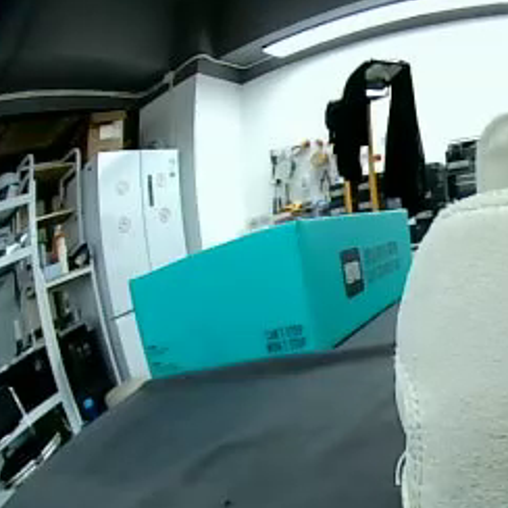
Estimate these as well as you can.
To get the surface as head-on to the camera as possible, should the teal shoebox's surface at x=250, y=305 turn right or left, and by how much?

turn it 37 degrees right

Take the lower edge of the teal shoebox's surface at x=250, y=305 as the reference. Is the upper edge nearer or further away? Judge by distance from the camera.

nearer

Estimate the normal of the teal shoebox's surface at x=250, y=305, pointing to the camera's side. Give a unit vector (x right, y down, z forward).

[-0.59, 0.12, -0.80]

